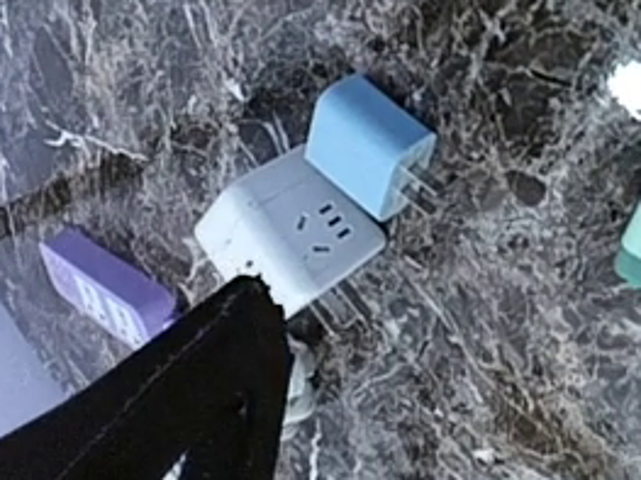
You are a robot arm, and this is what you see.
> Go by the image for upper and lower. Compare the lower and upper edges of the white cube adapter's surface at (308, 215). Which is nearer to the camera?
Lower.
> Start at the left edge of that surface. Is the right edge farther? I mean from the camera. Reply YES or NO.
YES
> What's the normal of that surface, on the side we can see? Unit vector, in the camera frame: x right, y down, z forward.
(0.39, -0.31, -0.86)
